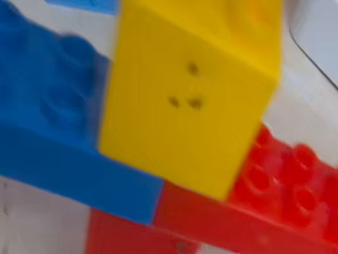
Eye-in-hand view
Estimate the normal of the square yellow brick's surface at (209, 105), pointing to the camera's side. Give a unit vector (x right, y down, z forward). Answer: [-0.20, 0.63, -0.75]
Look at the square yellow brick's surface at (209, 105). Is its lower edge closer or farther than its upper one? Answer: Farther
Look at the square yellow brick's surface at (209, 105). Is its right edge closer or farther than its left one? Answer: Closer
